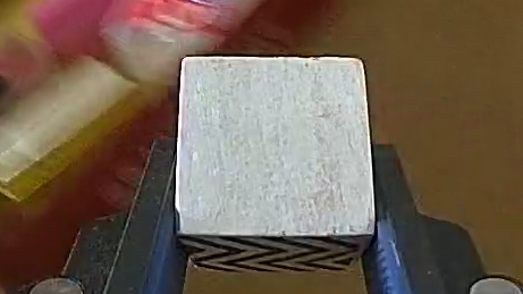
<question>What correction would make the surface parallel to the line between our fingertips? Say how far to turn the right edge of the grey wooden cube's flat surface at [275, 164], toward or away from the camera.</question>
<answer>Turn it toward the camera by 1 degree.</answer>
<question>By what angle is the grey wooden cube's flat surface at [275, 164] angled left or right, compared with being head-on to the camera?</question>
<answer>Right by 2 degrees.</answer>
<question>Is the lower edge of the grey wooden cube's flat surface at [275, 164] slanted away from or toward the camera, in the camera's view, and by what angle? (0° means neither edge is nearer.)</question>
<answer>Toward by 19 degrees.</answer>
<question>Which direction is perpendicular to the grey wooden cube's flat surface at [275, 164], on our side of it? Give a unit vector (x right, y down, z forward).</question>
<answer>(0.02, -0.35, -0.94)</answer>
